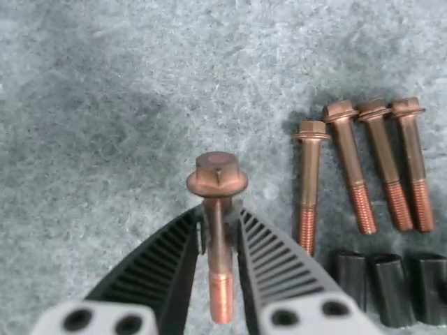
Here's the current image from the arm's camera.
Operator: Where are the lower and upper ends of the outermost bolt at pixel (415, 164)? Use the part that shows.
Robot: (427, 232) and (403, 99)
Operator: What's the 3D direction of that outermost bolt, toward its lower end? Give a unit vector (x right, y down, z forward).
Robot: x=0.17, y=0.98, z=-0.01
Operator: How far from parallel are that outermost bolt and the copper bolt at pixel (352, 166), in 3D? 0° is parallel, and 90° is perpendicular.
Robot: 3°
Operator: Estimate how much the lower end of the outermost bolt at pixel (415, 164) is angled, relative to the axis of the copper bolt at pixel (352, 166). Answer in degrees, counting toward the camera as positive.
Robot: 2
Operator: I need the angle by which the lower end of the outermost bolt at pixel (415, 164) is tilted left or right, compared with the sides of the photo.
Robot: right by 10°
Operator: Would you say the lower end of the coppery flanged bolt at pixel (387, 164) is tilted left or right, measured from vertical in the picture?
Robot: right
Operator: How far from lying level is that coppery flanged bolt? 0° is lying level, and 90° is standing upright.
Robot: 6°
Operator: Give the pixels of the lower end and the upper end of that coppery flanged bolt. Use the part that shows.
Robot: (405, 230) and (369, 100)
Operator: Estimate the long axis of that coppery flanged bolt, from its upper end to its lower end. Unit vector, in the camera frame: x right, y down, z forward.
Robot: x=0.26, y=0.96, z=0.00
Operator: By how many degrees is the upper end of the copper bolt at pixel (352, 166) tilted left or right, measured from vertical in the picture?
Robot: left by 14°
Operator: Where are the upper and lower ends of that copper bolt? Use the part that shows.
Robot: (336, 101) and (369, 234)
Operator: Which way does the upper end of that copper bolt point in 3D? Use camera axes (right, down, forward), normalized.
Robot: x=-0.23, y=-0.97, z=0.01
